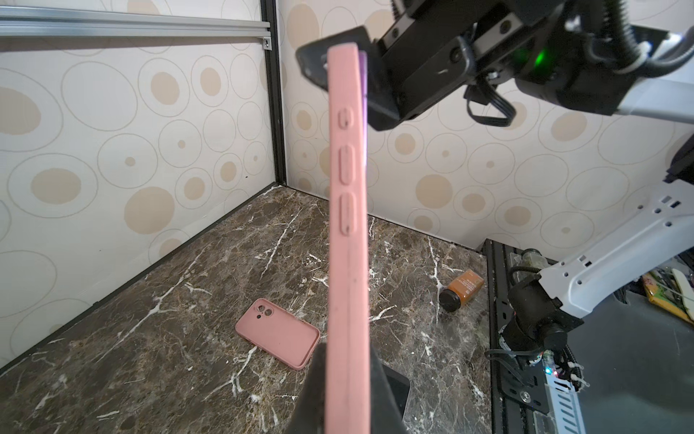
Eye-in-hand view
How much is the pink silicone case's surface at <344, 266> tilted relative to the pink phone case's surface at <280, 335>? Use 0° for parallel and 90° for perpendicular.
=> 41°
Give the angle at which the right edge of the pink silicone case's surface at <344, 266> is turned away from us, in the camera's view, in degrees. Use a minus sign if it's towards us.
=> -5
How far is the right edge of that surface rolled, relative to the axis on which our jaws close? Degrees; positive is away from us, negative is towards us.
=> -6
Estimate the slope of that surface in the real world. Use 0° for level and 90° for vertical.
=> 40°
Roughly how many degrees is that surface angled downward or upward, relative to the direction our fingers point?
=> 41° up
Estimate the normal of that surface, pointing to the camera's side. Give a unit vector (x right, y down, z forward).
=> [-0.08, -0.25, -0.96]
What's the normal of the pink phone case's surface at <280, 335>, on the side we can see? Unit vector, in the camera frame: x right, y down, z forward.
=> [0.09, -0.81, -0.58]
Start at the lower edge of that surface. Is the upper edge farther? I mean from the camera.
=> yes
